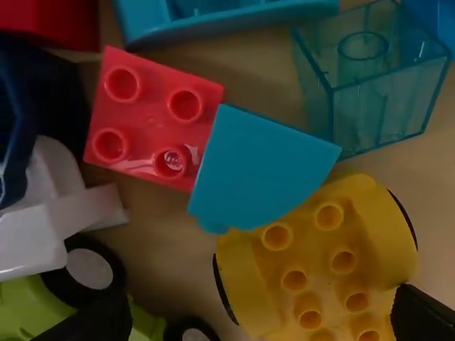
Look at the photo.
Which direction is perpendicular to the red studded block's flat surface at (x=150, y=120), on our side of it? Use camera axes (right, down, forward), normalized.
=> [-0.06, 0.17, -0.98]
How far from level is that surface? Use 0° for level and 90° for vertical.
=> 2°
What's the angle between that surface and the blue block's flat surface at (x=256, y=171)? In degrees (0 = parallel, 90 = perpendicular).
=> 6°
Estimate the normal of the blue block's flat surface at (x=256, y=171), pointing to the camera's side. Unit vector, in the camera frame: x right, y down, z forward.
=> [-0.06, 0.26, -0.96]
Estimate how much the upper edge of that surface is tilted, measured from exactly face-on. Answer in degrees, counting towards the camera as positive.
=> 15
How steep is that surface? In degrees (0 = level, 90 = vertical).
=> 4°
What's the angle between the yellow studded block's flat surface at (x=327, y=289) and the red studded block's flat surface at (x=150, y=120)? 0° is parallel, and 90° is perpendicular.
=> 2°
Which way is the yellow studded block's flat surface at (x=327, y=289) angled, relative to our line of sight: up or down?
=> Down
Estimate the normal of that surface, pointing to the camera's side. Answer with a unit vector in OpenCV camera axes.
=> [-0.04, 0.19, -0.98]
